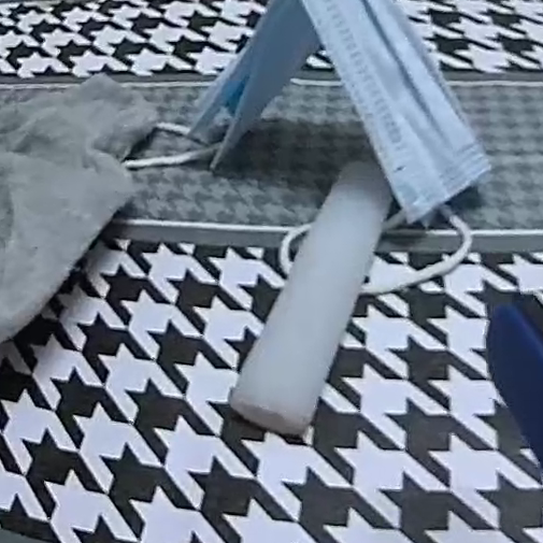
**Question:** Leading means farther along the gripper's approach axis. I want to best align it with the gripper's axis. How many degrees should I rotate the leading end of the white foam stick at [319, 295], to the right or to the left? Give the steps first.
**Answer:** Ends: upper [375, 162]; lower [258, 425]
Axis, lower to upper (right, down, forward): x=0.36, y=-0.69, z=0.63
Fingers: x=-0.09, y=-0.49, z=0.87
Result: Turn it 27° left.

